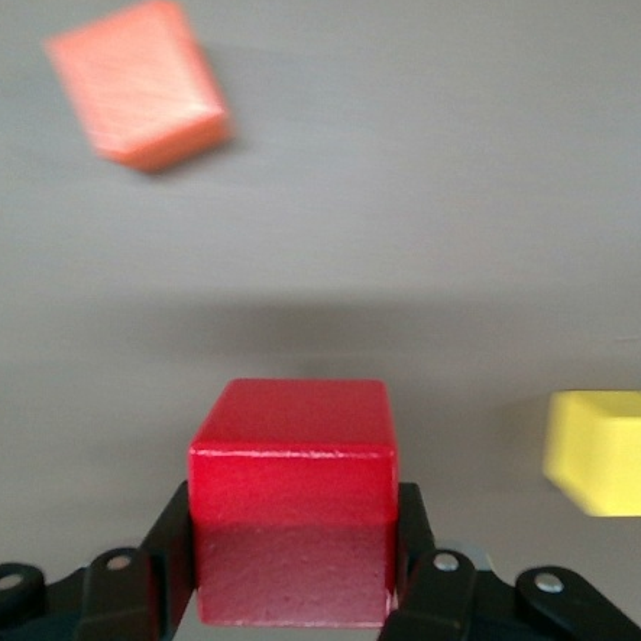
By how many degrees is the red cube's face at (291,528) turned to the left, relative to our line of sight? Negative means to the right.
6
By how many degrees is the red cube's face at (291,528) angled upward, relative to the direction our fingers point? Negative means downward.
-5
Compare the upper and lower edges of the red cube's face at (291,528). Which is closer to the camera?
upper
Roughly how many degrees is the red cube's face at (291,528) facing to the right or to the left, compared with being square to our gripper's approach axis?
1° left
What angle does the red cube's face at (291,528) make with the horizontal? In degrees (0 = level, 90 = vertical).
7°
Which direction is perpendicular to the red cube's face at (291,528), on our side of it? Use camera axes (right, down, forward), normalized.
[-0.04, 0.22, -0.98]
